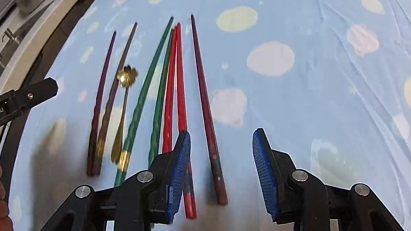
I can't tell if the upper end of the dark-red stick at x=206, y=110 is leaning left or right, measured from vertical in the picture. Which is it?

Left

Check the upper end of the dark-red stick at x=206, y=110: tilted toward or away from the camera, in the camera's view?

Away

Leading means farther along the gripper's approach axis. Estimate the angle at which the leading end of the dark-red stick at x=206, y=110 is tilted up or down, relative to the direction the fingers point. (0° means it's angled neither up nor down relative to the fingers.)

37° up

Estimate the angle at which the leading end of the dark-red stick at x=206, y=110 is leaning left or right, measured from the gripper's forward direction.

12° left

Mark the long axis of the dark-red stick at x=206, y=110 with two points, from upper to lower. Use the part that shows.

x=192, y=14 and x=223, y=206

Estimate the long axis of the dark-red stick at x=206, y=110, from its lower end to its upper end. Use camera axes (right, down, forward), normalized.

[-0.13, -0.86, 0.49]

